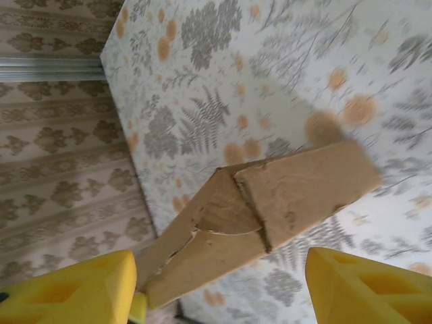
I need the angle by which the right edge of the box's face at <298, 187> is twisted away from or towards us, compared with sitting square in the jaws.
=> 29 deg away
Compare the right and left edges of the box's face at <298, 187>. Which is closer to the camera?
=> Left
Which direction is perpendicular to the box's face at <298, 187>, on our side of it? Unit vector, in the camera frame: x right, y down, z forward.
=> (0.47, -0.44, -0.77)
